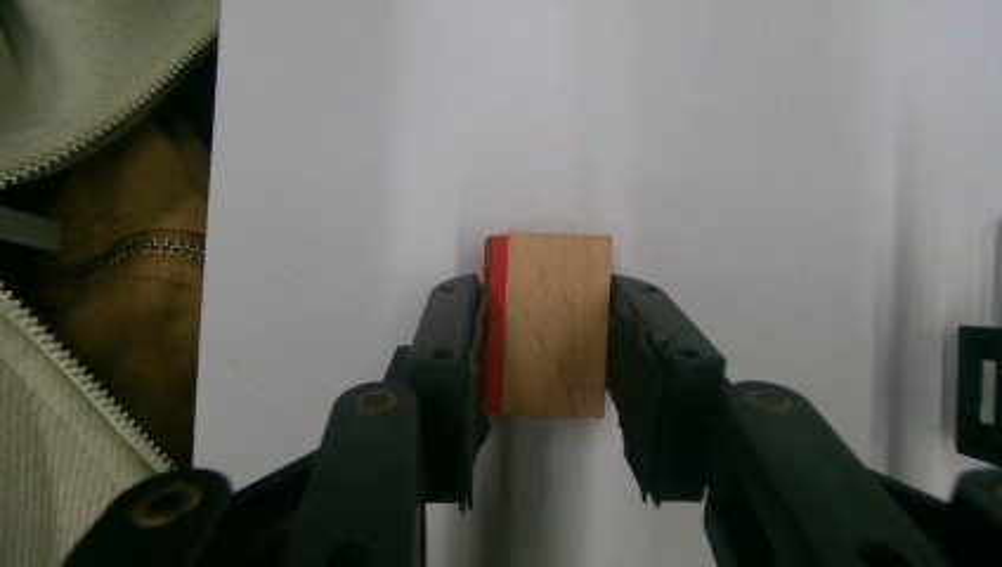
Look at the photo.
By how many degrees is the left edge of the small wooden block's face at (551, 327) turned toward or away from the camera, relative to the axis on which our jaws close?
2° away from the camera.
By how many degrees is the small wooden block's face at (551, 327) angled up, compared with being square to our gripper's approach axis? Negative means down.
17
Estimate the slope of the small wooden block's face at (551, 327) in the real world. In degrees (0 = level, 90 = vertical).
0°.
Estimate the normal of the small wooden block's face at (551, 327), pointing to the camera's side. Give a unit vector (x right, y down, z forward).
x=-0.03, y=0.01, z=-1.00
